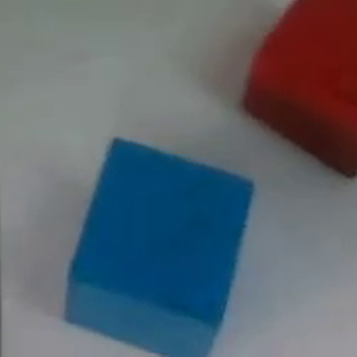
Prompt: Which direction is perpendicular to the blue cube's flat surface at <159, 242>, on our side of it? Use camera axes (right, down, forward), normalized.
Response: (0.09, -0.40, -0.91)

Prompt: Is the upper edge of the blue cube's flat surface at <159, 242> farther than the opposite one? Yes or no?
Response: yes

